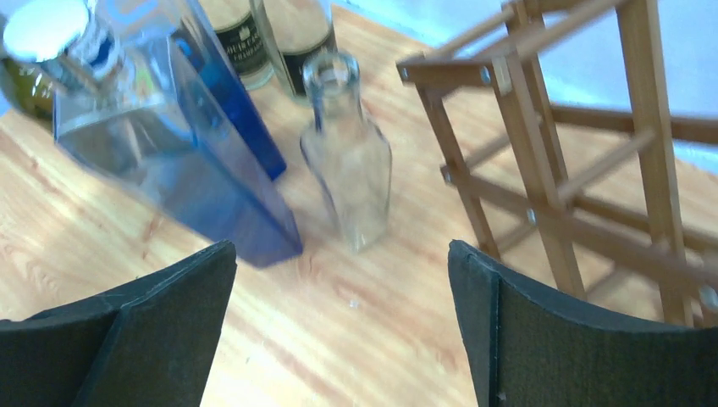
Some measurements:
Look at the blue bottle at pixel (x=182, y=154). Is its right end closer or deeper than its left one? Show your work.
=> Ends: right (x=292, y=261); left (x=25, y=4)
Axis, left to right (right, down, forward): [0.11, 0.41, 0.91]
Result: Deeper
